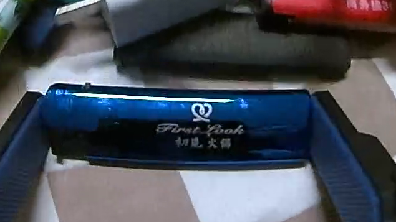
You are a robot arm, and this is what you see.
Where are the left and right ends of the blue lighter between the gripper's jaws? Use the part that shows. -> [37, 119] and [310, 130]
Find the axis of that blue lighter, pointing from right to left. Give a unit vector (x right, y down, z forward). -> x=-1.00, y=-0.03, z=-0.05
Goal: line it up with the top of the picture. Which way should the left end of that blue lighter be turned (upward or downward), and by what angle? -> Turn it down by 2°
